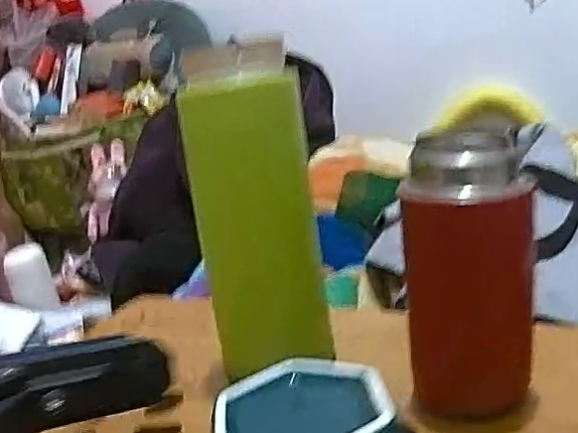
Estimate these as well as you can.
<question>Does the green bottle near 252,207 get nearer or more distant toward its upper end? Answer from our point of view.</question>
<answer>nearer</answer>
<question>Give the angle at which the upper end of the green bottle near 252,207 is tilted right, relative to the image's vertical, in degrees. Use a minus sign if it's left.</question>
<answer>-9</answer>
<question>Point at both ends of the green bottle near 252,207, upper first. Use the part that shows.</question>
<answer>229,42 and 280,372</answer>
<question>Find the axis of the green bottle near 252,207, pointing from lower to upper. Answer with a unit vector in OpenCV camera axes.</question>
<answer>x=-0.13, y=-0.96, z=-0.26</answer>
